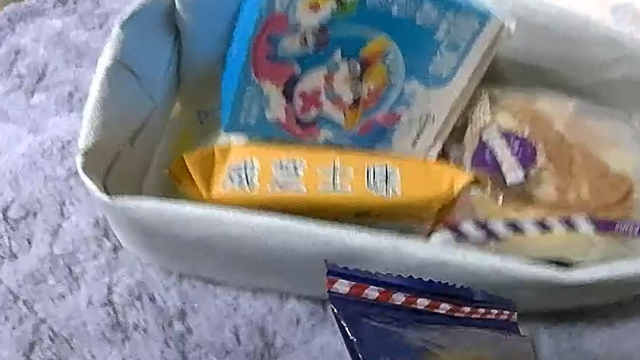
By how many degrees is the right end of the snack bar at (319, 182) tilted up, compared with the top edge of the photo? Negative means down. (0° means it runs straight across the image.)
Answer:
-7
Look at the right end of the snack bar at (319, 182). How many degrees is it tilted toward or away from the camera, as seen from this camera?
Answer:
Away from the camera by 1 degree.
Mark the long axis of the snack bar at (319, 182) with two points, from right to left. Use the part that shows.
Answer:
(469, 205) and (169, 168)
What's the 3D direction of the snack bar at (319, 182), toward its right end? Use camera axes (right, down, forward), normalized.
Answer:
x=0.99, y=0.14, z=0.02
